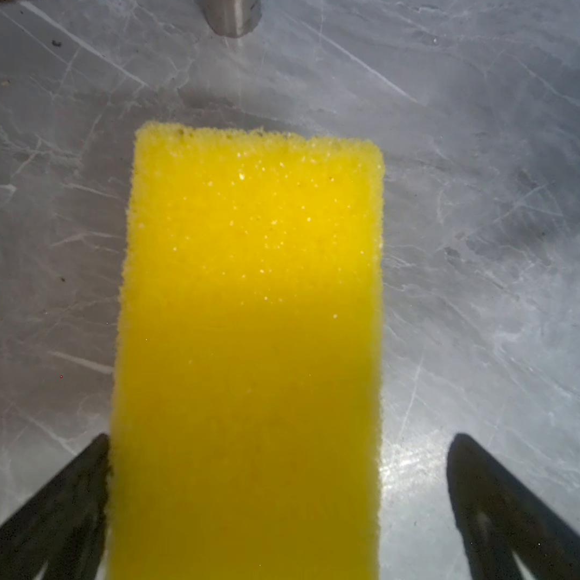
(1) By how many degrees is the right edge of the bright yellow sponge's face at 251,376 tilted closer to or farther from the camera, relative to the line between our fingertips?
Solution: 5° farther
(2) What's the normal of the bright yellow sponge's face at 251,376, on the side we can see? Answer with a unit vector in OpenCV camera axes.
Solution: (0.11, 0.00, -0.99)
